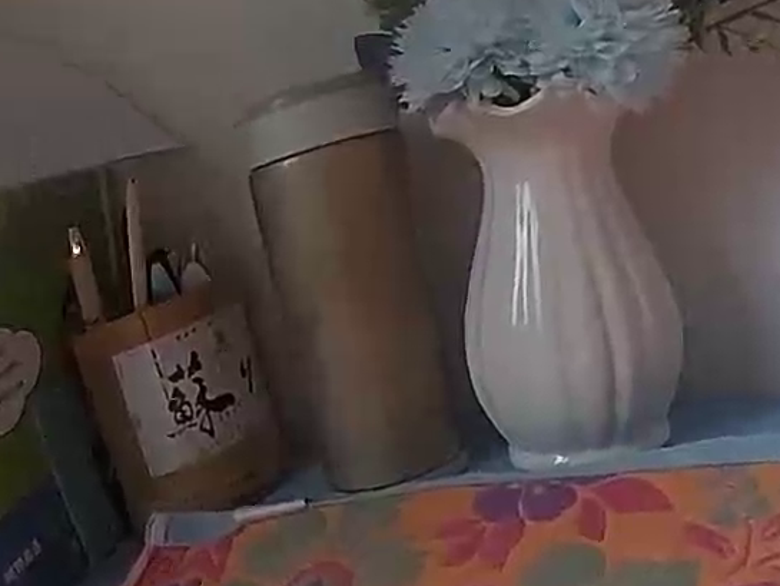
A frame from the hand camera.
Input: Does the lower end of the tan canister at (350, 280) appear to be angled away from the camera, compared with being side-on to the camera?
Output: yes
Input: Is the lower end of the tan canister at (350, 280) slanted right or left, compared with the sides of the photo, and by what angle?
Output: right by 14°
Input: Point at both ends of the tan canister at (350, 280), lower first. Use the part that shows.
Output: (404, 481) and (305, 81)
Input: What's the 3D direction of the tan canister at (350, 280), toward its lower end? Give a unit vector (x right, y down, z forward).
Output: (0.25, 0.95, 0.17)
